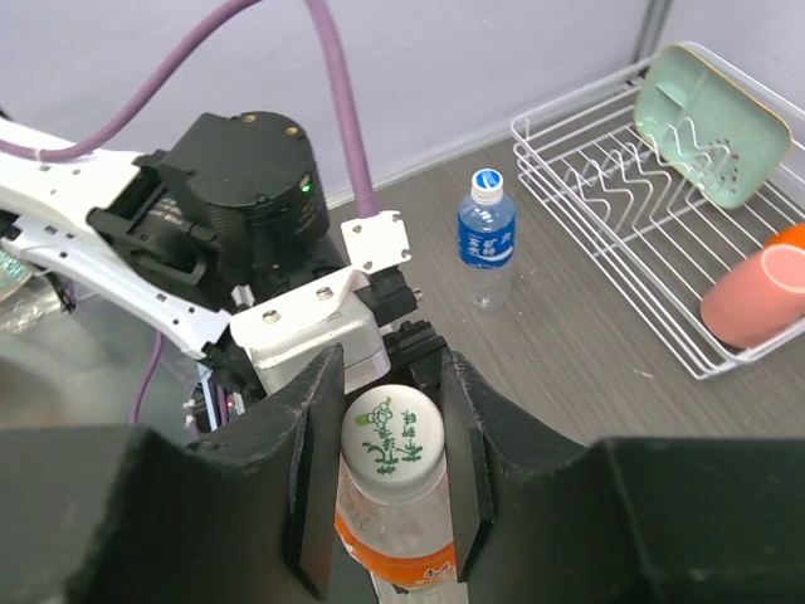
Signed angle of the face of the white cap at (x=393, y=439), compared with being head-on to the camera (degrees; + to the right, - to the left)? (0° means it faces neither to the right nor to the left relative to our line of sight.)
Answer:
-5
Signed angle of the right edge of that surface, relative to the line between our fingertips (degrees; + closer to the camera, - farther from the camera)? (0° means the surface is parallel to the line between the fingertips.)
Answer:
4
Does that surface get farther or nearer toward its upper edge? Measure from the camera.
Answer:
Farther.
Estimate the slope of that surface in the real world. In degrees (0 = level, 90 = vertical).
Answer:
4°.
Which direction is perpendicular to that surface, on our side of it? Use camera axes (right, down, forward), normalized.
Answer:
x=-0.07, y=-0.45, z=-0.89
